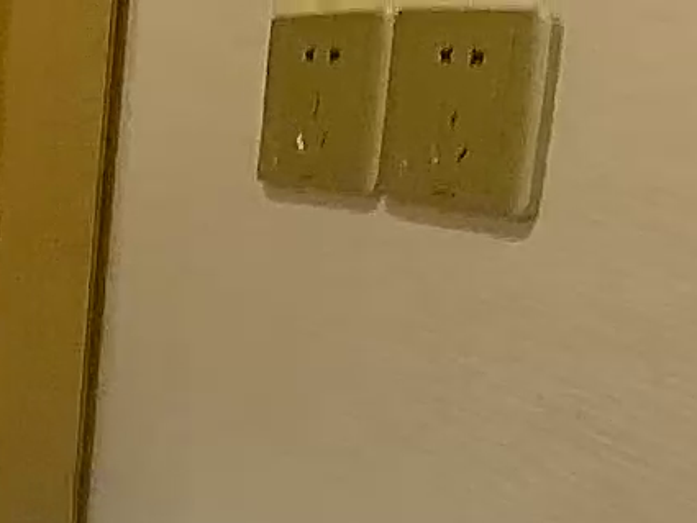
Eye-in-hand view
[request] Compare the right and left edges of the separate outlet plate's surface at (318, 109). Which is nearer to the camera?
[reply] the right edge
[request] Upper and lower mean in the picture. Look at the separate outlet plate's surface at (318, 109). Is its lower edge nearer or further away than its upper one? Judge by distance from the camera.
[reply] nearer
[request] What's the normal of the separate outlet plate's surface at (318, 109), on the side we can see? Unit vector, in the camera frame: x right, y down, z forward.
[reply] [-0.78, -0.08, -0.63]
